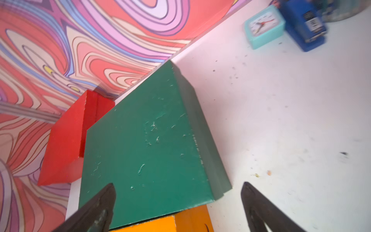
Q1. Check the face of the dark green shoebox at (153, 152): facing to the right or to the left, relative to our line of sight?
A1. Left.

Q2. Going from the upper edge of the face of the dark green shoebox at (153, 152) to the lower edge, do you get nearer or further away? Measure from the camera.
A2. Nearer.

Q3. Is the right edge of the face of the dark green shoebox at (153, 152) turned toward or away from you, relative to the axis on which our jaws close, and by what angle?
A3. 32° toward.

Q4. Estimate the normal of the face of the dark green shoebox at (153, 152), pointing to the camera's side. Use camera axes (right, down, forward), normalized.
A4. [-0.50, -0.33, -0.80]

